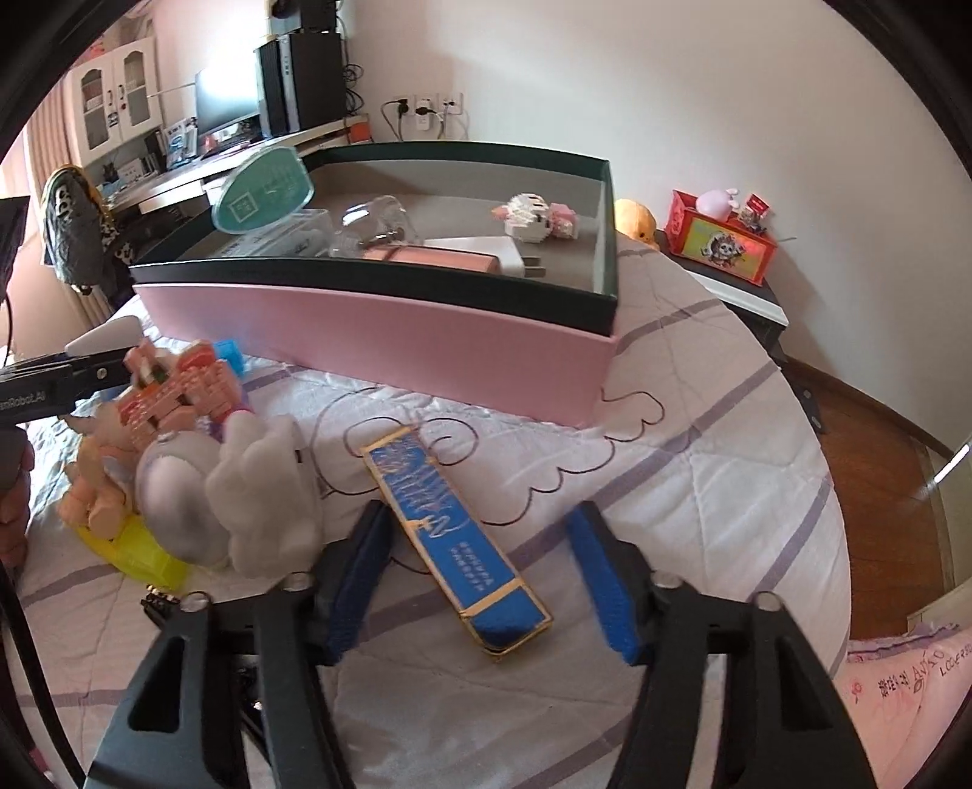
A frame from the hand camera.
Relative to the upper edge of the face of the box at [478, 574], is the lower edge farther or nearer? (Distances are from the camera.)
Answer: Nearer.
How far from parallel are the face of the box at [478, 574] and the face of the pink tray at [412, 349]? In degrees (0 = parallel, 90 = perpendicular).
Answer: 87 deg.
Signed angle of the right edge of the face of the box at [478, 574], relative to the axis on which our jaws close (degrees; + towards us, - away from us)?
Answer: 0
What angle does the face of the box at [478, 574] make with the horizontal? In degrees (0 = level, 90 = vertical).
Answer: 3 deg.
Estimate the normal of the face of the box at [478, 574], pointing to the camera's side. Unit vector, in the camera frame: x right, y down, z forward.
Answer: [0.02, -0.72, -0.70]
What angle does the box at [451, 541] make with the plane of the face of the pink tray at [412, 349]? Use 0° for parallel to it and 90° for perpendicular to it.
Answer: 42 deg.
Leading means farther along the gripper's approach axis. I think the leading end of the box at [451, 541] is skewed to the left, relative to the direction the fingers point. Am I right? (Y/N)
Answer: Y
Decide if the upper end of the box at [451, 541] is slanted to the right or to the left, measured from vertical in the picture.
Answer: Left.
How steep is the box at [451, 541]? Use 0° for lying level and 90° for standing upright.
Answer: 4 deg.
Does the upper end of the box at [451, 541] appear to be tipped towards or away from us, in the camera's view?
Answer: Away.
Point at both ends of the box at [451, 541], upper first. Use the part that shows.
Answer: [386, 434] and [522, 644]
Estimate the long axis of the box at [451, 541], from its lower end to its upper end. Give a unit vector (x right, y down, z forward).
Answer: [-0.54, -0.58, 0.61]
